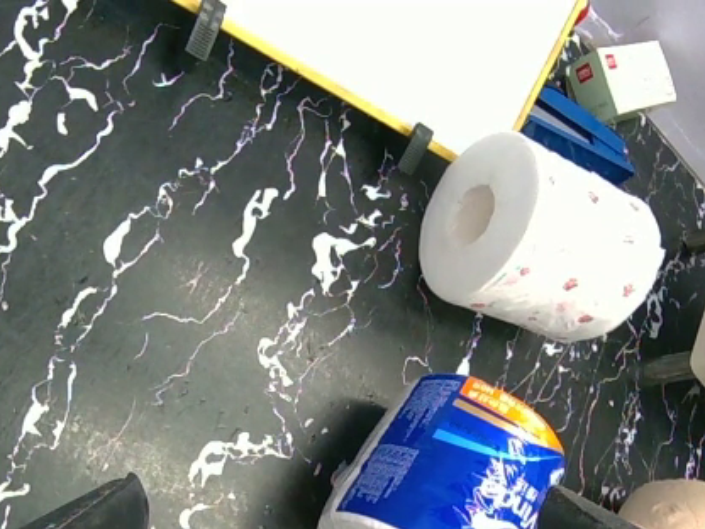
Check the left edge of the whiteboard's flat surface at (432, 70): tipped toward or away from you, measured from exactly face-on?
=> Toward.
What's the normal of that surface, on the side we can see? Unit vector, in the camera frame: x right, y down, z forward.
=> (0.41, 0.20, -0.89)
